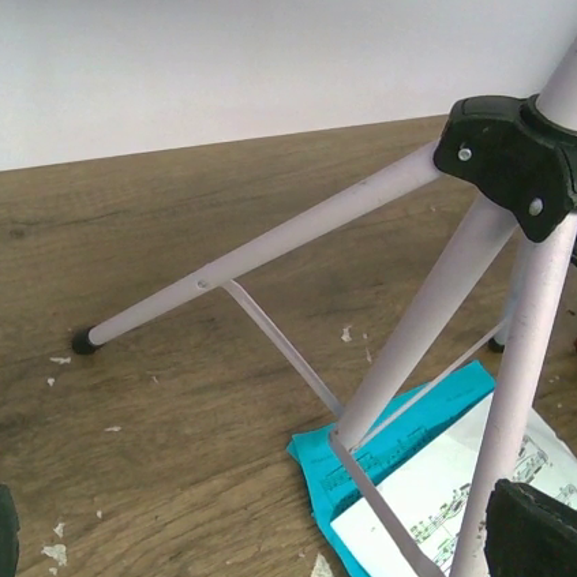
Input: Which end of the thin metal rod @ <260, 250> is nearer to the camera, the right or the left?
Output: right
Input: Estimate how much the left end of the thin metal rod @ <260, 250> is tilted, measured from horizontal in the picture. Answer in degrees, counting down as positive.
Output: 28
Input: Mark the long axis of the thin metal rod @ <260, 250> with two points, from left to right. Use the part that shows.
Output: <89, 340> and <441, 156>
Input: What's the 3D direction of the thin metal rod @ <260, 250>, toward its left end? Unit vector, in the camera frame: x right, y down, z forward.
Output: x=-0.72, y=0.31, z=0.62
